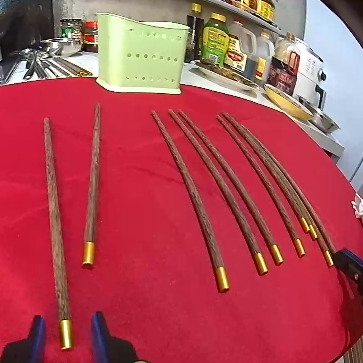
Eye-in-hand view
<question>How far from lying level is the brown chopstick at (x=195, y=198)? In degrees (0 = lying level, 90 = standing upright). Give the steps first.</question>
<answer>Ends: lower (x=224, y=291); upper (x=152, y=111)
Axis, upper to lower (right, down, forward): (0.25, 0.64, -0.73)
Up: (0.30, -0.76, -0.58)
Result: 1 deg</answer>
